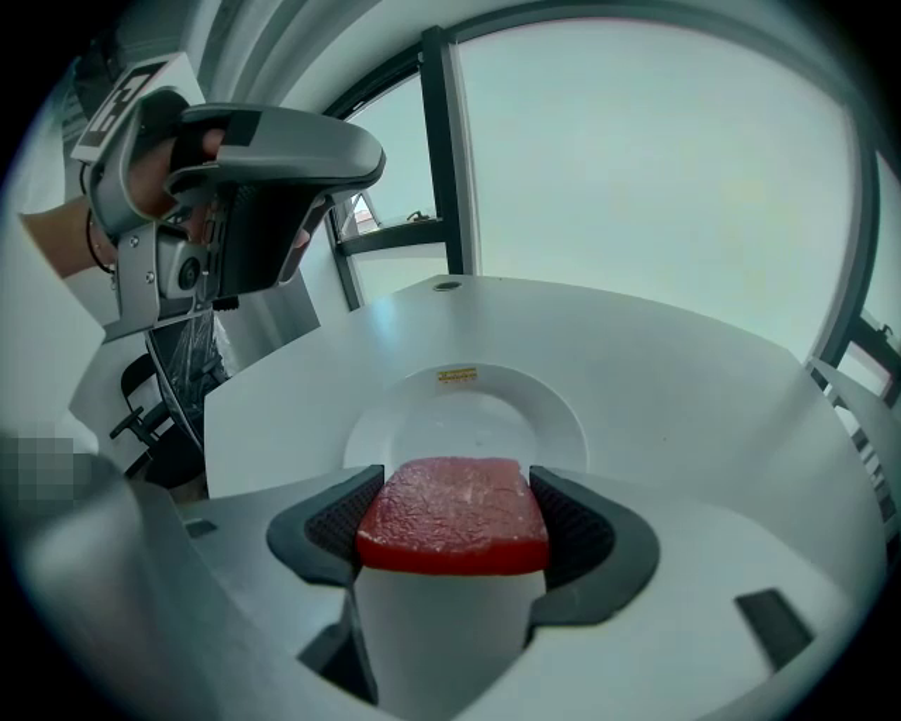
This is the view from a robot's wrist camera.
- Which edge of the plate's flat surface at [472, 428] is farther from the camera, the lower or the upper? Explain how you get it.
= Normal (right, down, forward): (-0.11, -0.80, -0.59)
Result: the upper edge
